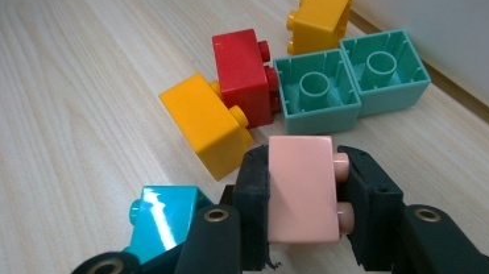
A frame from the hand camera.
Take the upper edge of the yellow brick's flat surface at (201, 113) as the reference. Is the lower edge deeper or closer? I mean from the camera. Closer
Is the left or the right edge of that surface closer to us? The right edge
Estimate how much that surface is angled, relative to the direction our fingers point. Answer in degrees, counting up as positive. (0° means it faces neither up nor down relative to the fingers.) 41
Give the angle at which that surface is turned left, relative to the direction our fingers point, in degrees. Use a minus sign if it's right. 4
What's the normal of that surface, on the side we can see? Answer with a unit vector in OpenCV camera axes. (-0.15, -0.44, -0.89)
